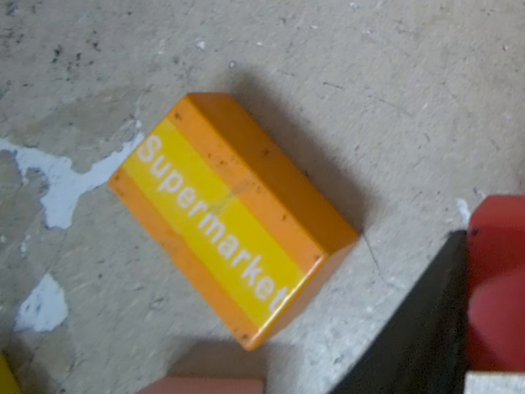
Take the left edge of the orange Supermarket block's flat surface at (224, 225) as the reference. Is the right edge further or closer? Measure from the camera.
closer

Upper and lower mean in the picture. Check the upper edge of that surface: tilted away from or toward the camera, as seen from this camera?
toward

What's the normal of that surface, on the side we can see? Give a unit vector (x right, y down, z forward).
(-0.64, 0.13, -0.76)

